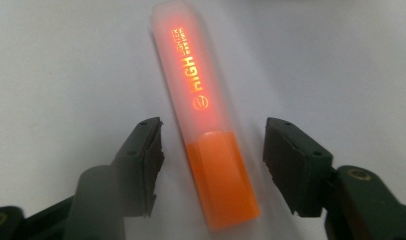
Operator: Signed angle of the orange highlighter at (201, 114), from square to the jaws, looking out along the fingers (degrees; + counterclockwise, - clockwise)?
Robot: 18
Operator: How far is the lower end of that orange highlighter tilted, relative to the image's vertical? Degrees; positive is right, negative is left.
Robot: 16
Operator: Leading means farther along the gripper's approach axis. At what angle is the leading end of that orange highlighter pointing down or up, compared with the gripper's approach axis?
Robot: 58° up
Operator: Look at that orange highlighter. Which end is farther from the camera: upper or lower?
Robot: upper
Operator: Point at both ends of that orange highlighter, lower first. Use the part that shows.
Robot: (232, 225) and (168, 1)
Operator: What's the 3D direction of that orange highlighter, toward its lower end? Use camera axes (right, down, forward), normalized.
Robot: [0.27, 0.94, -0.23]
